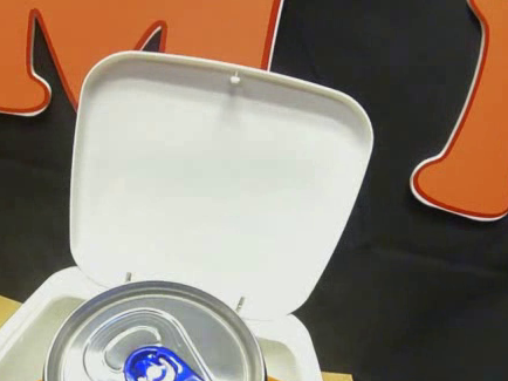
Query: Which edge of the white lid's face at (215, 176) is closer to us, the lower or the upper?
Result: Upper
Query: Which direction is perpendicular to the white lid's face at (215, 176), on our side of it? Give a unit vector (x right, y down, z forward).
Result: x=-0.02, y=0.31, z=-0.95
